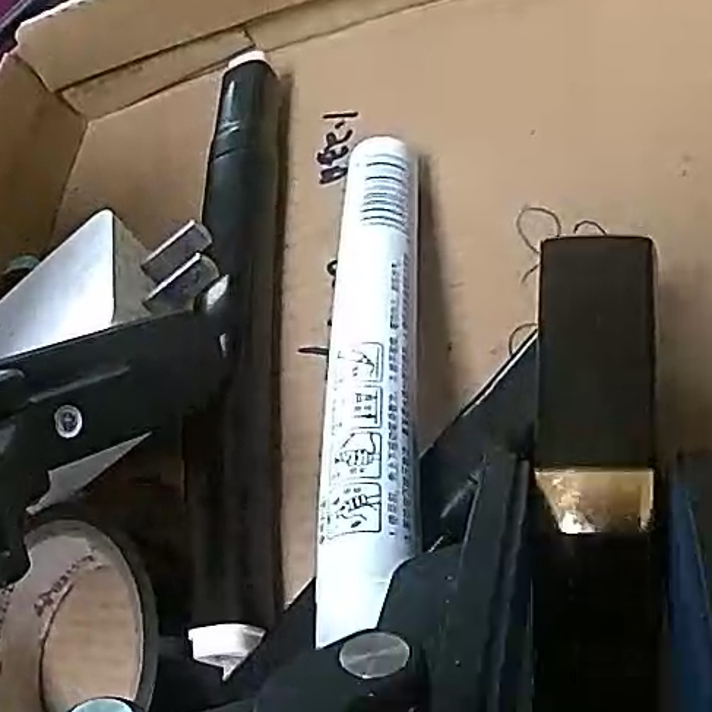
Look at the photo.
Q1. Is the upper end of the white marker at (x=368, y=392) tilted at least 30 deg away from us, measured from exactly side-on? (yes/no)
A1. yes

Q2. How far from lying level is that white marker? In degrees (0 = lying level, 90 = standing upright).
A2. 11 deg

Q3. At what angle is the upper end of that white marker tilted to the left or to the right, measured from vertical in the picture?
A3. 2 deg to the right

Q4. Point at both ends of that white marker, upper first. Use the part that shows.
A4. (x=382, y=137) and (x=366, y=648)

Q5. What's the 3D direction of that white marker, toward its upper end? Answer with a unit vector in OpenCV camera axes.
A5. (0.04, -0.75, 0.66)

